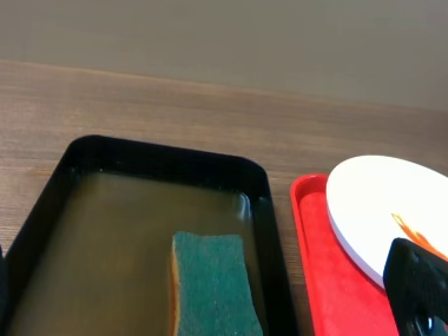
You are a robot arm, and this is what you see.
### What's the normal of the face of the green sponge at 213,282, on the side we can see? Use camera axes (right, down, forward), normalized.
[0.19, -0.77, -0.61]

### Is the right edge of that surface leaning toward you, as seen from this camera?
No

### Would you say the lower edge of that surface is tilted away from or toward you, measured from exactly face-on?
Toward me

